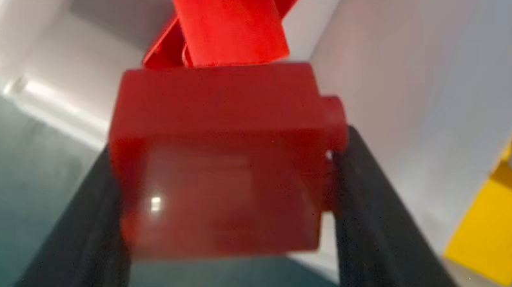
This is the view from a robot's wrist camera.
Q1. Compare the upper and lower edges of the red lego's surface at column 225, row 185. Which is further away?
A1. The lower edge.

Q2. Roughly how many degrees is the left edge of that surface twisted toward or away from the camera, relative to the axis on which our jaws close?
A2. 0°.

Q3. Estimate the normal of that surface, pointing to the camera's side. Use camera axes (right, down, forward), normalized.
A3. [0.09, 0.63, -0.77]

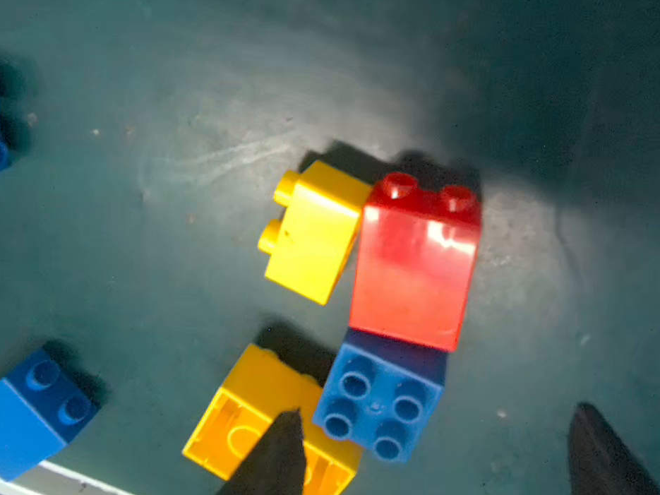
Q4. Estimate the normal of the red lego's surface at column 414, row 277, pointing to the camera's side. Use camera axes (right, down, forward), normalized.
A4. [-0.30, 0.46, -0.83]

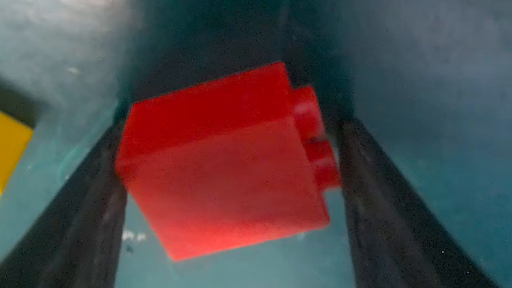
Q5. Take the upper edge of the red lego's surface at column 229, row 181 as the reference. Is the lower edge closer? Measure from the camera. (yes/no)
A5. No.

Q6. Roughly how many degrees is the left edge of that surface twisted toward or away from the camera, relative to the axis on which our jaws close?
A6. 0°.

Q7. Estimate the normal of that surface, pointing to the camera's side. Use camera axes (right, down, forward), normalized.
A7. [0.07, 0.76, -0.65]

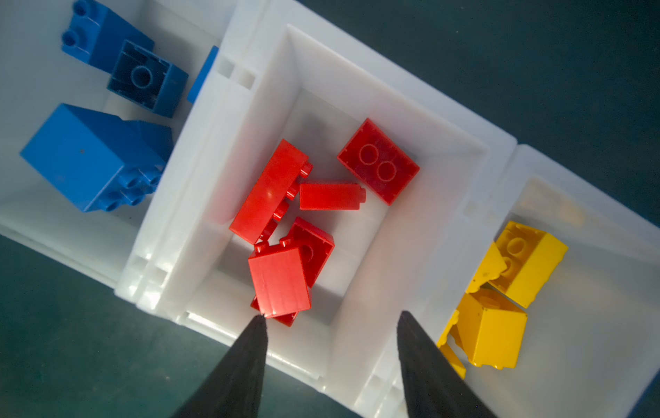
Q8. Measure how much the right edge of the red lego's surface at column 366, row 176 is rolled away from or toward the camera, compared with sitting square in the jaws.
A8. 0°.

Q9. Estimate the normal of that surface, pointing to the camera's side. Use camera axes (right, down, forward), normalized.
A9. [0.03, 0.12, -0.99]

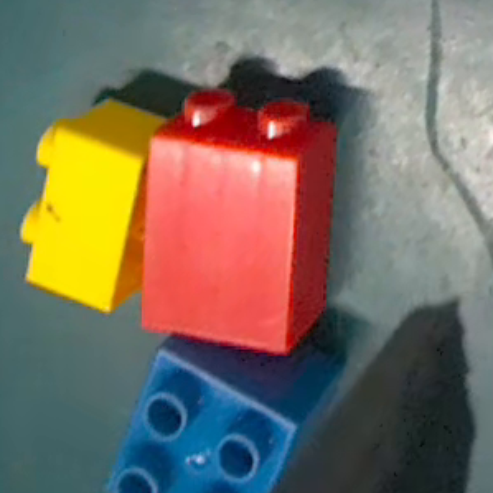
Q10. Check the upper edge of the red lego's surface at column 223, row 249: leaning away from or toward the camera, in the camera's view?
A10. Toward the camera.

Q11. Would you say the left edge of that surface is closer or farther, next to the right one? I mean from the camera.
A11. Farther.

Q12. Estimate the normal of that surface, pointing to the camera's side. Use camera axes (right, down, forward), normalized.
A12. [-0.47, 0.42, -0.77]

